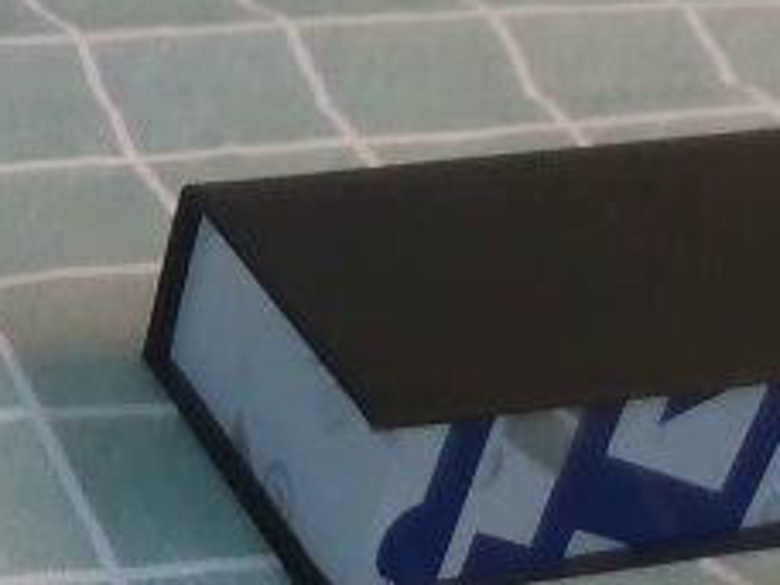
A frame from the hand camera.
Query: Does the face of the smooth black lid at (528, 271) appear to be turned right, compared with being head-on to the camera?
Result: yes
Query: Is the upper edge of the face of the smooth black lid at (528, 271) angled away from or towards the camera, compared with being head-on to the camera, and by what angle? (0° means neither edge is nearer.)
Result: 57° away
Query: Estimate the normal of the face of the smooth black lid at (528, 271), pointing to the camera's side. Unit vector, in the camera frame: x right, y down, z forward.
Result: x=0.22, y=-0.81, z=-0.54
